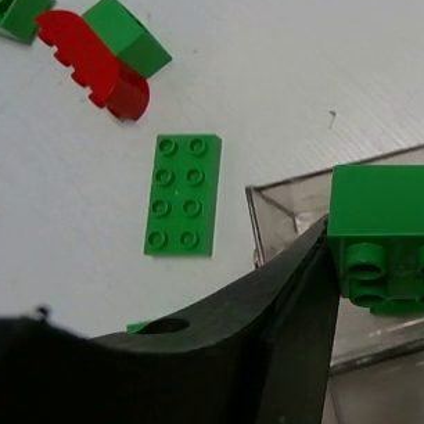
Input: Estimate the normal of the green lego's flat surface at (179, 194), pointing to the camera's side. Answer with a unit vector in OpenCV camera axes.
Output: x=-0.35, y=-0.14, z=-0.93
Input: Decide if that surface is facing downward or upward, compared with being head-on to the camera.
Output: Upward.
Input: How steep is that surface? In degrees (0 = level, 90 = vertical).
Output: 2 degrees.
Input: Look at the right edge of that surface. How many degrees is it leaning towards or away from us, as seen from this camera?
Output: Towards us by 24 degrees.
